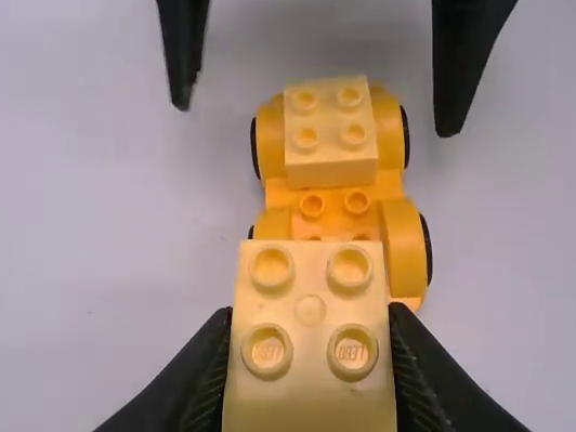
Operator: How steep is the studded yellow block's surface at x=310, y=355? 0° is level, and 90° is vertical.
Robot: 4°
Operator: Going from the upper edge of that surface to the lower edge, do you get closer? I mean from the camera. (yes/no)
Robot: yes
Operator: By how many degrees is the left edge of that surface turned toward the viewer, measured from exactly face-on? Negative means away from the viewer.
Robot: -1
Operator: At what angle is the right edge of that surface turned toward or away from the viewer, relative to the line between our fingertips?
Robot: 0°
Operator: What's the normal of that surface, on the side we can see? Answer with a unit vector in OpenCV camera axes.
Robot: (-0.06, -0.44, -0.90)
